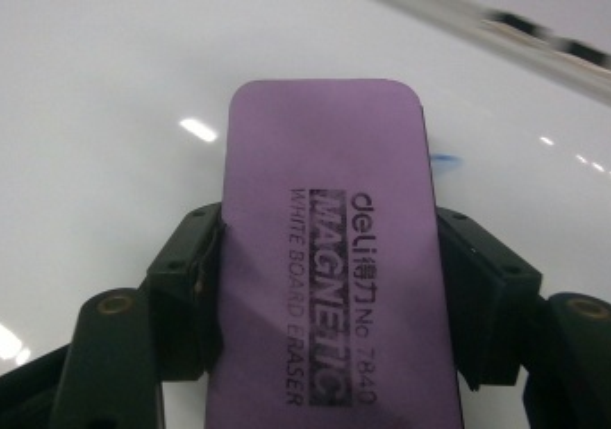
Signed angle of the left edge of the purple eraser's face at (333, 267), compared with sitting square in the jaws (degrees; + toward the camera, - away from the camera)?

-3

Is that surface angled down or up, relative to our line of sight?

Up

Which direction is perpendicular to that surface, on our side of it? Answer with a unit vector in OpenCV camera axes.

[0.01, -0.29, -0.96]

